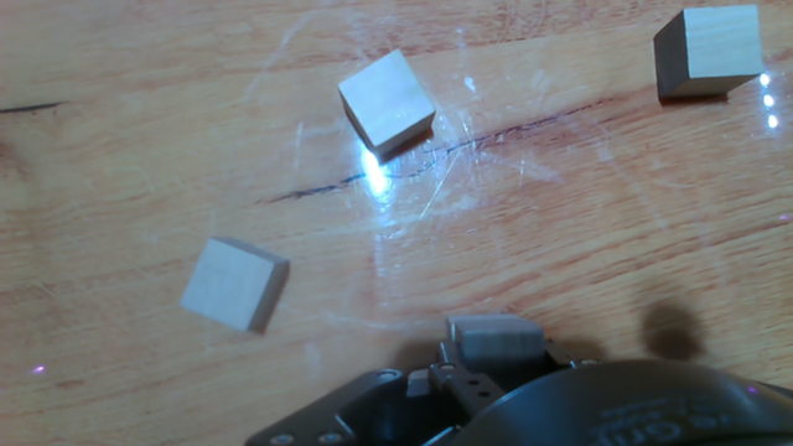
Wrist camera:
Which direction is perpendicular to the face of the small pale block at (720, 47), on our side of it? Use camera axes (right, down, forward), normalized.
(-0.06, -0.03, -1.00)
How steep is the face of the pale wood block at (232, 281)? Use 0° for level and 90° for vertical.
0 deg
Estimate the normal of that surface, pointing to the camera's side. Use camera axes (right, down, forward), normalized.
(-0.03, -0.04, -1.00)
